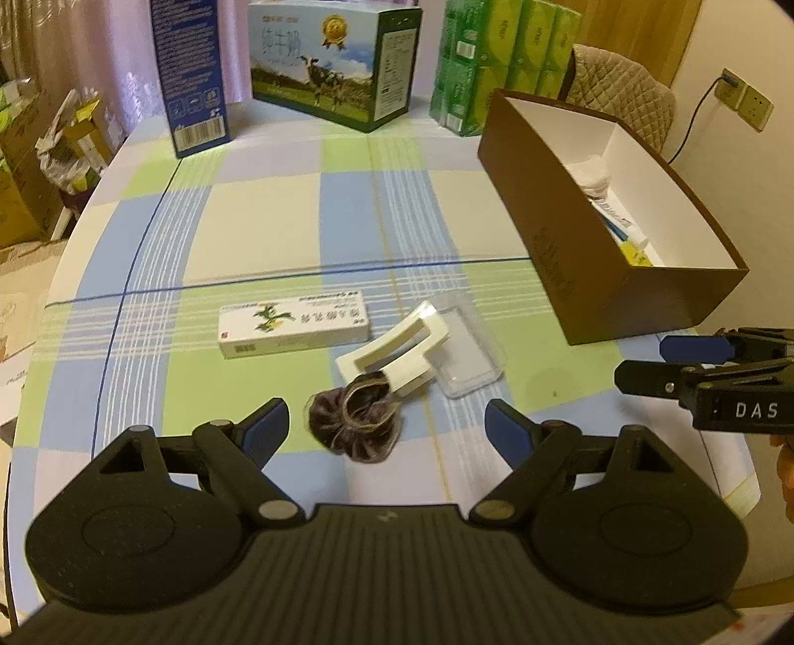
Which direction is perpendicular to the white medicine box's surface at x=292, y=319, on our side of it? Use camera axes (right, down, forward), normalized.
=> [0.12, -0.56, -0.82]
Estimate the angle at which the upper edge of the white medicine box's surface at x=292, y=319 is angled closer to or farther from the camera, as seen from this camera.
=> Farther from the camera by 34 degrees.
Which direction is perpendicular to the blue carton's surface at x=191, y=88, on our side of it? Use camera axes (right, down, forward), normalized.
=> [0.55, 0.73, -0.40]
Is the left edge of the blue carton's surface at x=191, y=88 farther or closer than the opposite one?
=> Closer.
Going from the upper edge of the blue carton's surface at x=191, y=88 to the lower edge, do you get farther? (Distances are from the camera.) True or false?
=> True.
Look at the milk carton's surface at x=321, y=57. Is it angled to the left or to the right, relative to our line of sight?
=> To the left.
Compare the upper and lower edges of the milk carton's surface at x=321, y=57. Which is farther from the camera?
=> The lower edge.
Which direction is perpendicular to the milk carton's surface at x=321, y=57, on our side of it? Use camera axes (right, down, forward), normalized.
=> [-0.52, 0.68, -0.52]
